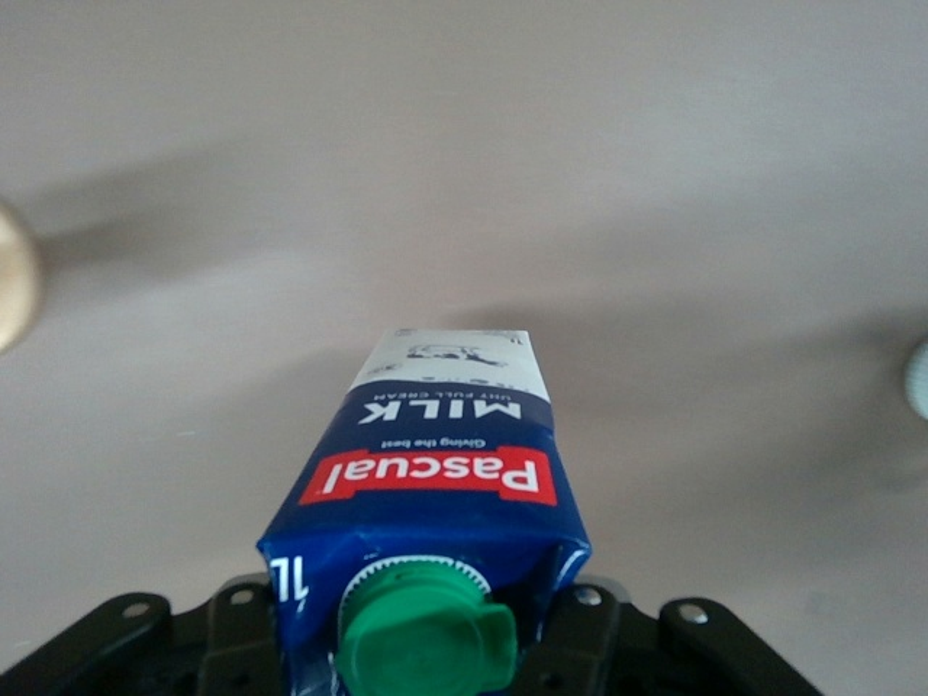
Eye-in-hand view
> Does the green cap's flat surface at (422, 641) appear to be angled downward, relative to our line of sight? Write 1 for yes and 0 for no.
1
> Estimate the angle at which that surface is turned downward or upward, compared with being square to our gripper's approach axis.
1 degree down
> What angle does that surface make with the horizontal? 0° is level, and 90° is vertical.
4 degrees
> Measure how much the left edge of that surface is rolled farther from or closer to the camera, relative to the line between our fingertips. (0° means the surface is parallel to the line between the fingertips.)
2 degrees closer
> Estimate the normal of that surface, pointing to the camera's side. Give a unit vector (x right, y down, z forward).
(0.03, 0.09, -1.00)
